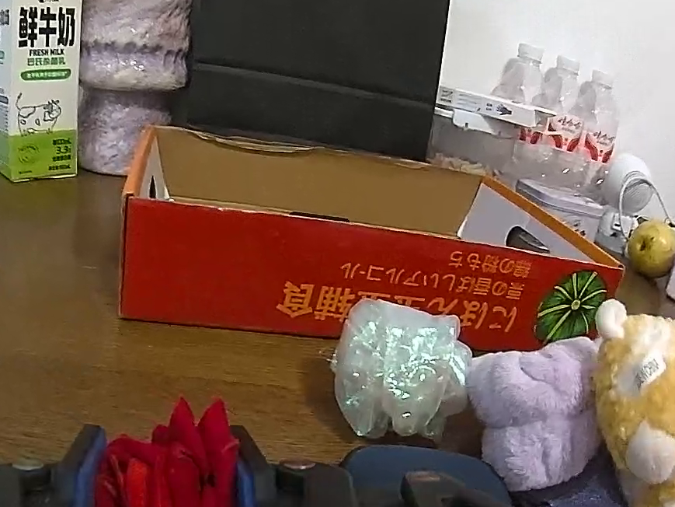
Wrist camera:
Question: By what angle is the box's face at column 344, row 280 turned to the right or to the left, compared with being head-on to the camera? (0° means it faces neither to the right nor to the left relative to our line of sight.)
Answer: right by 15 deg

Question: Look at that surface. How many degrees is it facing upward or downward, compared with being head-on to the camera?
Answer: down by 28 deg

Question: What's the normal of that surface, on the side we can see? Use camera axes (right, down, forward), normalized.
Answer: (0.22, 0.42, -0.88)

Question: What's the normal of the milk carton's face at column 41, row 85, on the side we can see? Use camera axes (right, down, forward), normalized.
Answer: (0.72, 0.36, -0.59)

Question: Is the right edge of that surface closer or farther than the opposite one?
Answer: farther

